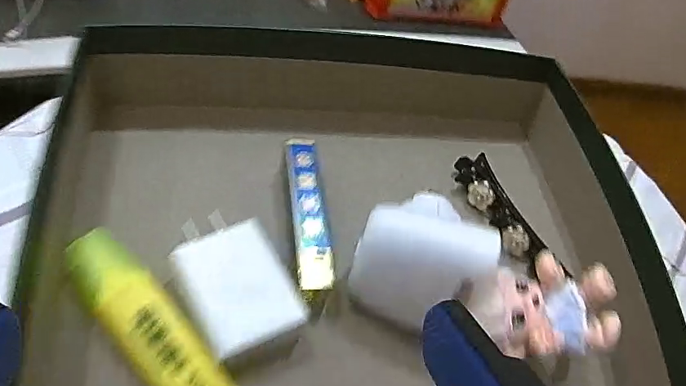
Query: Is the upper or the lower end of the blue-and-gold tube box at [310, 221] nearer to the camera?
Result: lower
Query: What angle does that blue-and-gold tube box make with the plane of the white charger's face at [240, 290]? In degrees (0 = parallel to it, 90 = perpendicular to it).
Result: 3 degrees
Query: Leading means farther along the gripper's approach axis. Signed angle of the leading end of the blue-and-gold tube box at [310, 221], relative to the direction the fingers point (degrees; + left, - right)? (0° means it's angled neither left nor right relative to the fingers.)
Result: -1
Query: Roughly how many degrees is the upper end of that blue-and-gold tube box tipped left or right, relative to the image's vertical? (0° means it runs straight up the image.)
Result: left by 6 degrees
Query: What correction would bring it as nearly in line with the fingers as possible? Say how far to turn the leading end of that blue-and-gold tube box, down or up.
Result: turn it down by 34 degrees
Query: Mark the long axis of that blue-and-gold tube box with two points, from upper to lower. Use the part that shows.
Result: [299, 139] and [318, 303]
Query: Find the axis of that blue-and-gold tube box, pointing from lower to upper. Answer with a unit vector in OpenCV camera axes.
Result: x=-0.14, y=-0.79, z=0.59
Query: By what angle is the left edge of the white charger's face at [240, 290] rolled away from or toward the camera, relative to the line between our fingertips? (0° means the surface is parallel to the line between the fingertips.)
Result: toward by 1 degree
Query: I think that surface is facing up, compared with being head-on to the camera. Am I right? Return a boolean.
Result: true
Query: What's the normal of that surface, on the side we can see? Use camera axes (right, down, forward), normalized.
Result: x=0.23, y=-0.56, z=-0.79
